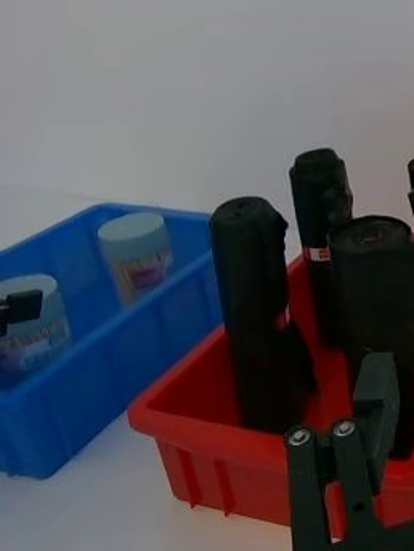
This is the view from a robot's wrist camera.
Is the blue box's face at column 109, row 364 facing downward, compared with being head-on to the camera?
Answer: yes
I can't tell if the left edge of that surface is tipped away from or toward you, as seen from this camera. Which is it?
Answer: toward
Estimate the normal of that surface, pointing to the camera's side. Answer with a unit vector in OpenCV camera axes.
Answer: (0.78, 0.23, -0.58)
